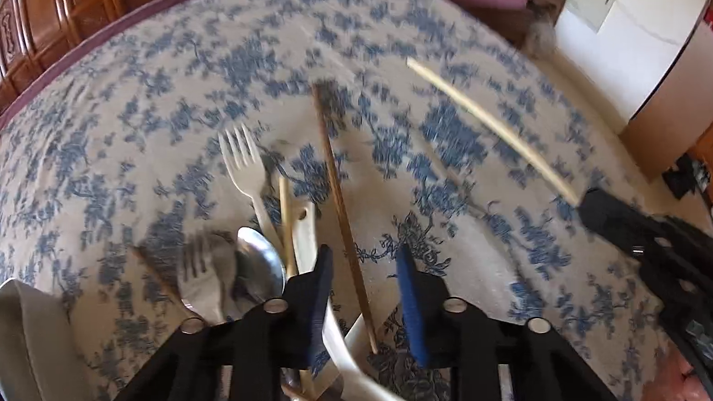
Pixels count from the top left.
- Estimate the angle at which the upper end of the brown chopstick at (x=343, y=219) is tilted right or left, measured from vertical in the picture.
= Left by 13 degrees.
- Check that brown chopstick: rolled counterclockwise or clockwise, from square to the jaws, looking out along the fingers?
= Counterclockwise.
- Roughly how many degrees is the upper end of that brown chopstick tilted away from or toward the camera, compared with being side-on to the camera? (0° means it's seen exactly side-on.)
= Away by 29 degrees.
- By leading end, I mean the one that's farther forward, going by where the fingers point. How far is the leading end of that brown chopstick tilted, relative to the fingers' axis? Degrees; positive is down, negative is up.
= -45
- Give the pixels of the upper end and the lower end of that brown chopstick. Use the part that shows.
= (x=314, y=83) and (x=377, y=353)
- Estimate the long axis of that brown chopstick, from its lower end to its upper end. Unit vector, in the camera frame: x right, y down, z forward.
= x=-0.23, y=-0.87, z=0.43
